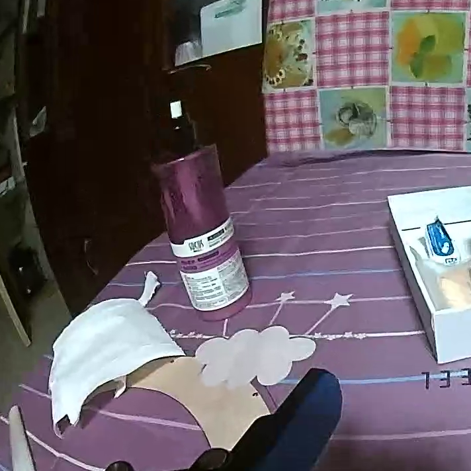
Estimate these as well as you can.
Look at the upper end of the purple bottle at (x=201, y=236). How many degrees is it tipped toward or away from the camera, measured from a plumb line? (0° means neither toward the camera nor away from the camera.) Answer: Away by 3 deg.
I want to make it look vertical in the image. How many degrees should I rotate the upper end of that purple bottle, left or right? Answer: Turn it right by 14 deg.
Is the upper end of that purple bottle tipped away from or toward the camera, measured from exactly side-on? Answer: Toward.
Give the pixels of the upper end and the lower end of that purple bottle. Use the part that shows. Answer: (x=184, y=152) and (x=227, y=318)
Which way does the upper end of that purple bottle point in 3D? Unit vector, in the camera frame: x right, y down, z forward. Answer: [-0.25, -0.92, -0.30]
